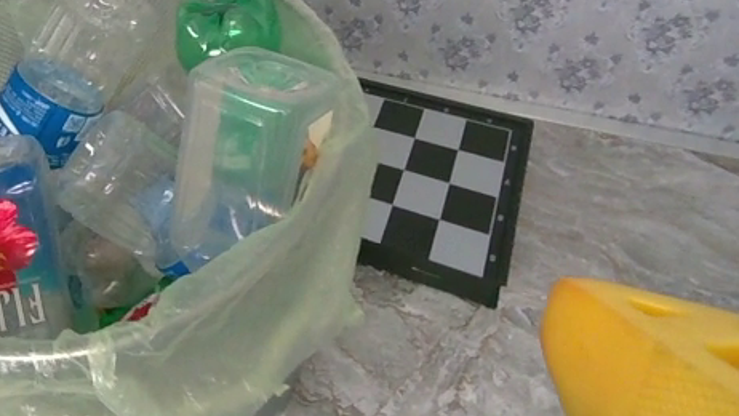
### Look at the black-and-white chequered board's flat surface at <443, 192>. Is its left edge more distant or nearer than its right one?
nearer

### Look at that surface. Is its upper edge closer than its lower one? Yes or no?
no

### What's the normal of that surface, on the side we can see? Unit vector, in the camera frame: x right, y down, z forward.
[0.07, -0.56, -0.83]

